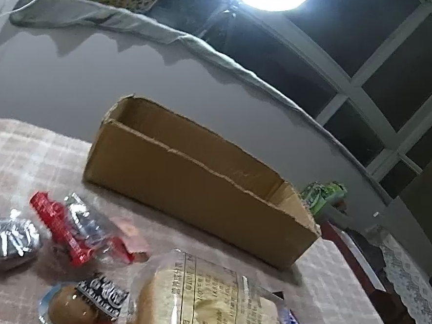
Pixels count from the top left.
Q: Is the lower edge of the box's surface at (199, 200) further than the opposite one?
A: Yes.
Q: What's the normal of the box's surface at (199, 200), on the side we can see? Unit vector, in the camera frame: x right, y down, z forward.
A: [0.04, 0.41, -0.91]
